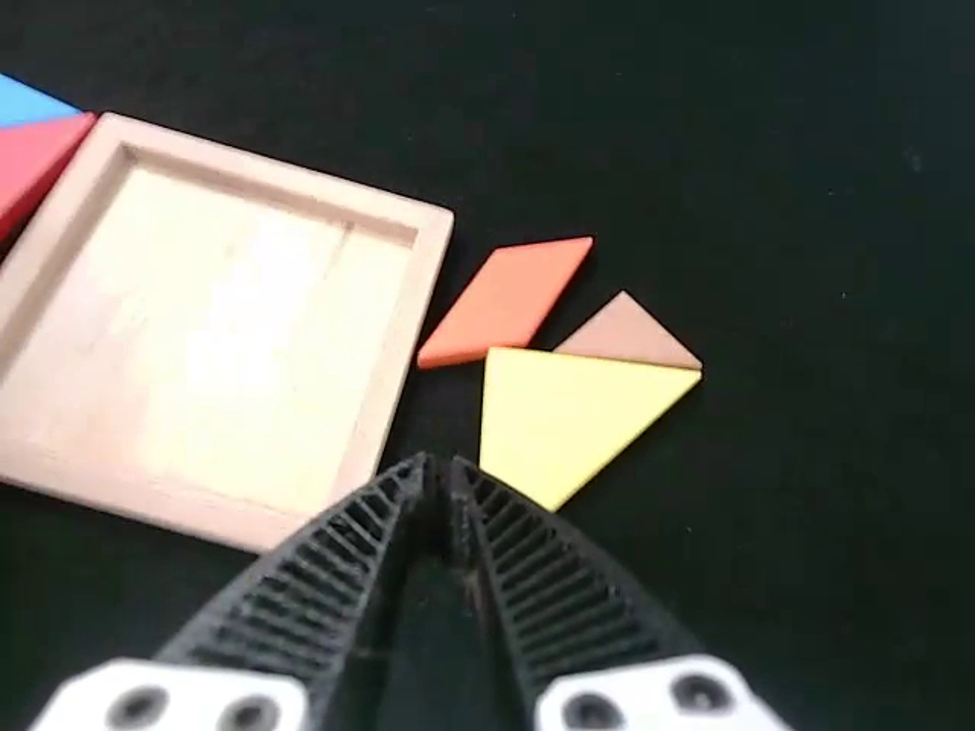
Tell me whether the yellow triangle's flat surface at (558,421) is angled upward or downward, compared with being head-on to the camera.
Up.
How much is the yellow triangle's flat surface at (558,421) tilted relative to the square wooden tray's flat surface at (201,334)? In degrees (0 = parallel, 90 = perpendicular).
1°.
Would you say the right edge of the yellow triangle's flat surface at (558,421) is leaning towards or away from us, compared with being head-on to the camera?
Away.
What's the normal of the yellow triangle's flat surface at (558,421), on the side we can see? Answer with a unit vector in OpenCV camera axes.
(0.10, -0.37, -0.92)
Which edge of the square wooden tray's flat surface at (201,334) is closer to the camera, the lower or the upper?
Lower.
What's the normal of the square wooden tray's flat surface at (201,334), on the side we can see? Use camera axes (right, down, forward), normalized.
(0.12, -0.39, -0.91)
